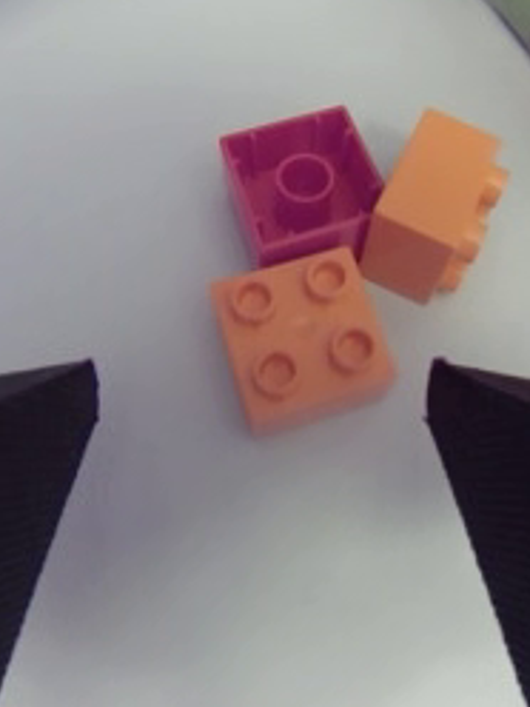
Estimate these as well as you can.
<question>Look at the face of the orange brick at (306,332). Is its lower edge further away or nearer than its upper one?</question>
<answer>nearer</answer>
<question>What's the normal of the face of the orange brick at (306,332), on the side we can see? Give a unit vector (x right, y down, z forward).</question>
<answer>x=-0.02, y=-0.29, z=-0.96</answer>
